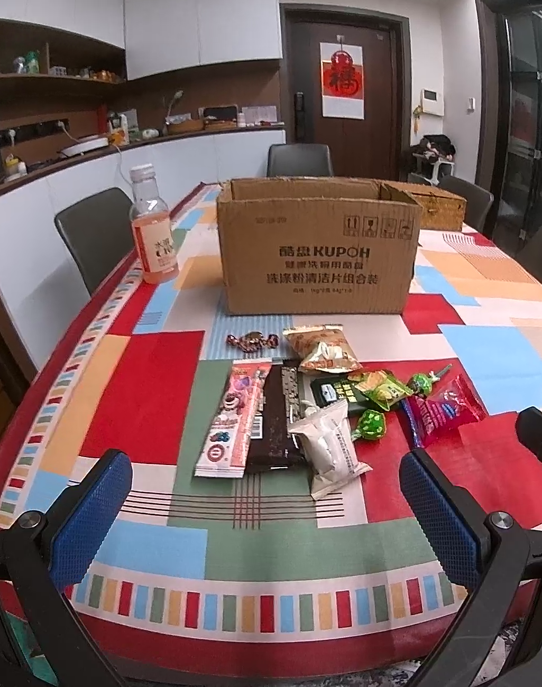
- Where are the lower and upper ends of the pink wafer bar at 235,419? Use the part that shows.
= 217,483 and 253,355
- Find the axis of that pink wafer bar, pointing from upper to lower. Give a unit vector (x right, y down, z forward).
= x=-0.15, y=0.64, z=-0.75
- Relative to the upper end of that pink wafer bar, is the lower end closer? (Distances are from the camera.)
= Yep
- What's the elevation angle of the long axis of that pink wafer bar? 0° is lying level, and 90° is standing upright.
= 2 deg
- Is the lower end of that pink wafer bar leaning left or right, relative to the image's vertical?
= Left
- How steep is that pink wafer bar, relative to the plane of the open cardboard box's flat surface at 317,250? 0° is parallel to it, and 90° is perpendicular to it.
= 82 deg
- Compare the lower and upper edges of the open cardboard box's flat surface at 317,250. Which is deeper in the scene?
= Lower
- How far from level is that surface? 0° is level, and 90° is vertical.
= 89 deg
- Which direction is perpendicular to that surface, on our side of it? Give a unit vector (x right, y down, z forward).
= x=-0.01, y=0.64, z=-0.77
